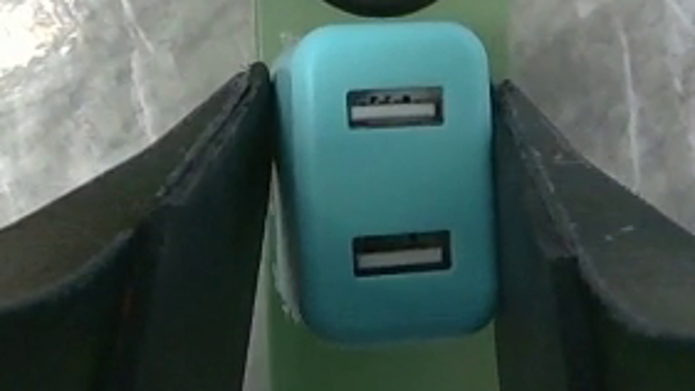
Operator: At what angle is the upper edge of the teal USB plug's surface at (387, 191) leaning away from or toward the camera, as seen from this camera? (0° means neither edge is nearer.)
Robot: Toward by 6°.
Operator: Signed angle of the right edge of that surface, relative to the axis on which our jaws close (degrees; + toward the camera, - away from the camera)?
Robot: -6
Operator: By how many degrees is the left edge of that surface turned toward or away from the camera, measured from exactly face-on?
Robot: Toward by 4°.
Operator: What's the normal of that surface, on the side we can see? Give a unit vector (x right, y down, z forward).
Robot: x=0.02, y=0.11, z=-0.99
